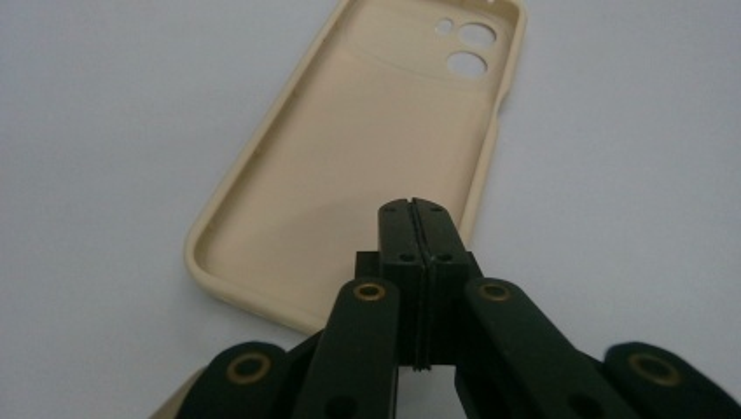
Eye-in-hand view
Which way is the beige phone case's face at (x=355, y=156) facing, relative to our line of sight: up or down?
up
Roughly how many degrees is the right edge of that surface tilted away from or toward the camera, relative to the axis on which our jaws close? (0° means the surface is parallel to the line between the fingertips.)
away by 3 degrees
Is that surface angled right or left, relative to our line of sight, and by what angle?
right by 1 degree
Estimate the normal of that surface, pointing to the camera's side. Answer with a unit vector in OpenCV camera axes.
[0.05, -0.46, -0.89]
